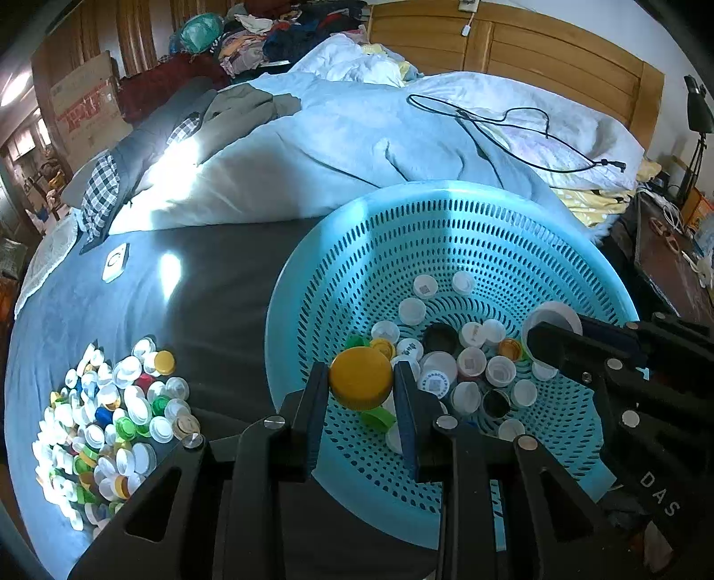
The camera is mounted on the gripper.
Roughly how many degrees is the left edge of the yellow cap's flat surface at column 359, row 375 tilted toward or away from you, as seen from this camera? away by 1°
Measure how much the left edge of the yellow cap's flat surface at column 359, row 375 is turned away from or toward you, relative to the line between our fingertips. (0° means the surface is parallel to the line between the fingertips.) away by 2°
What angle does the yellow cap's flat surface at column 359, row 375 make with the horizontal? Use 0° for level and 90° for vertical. 1°
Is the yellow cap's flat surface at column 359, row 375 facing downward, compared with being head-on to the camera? nope
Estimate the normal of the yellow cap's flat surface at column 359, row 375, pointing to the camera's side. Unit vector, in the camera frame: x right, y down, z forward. (-0.02, -0.64, -0.77)
